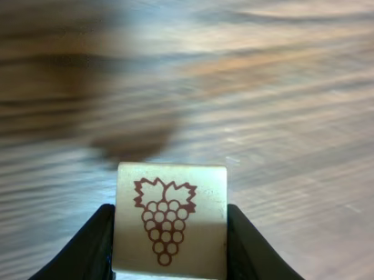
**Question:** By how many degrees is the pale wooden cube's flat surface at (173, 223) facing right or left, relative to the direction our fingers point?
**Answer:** 4 deg left.

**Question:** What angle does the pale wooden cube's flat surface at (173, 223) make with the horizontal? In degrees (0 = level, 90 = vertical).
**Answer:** 38 deg.

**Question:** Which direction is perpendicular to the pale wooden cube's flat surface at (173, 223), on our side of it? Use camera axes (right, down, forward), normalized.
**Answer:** [0.03, -0.15, -0.99]

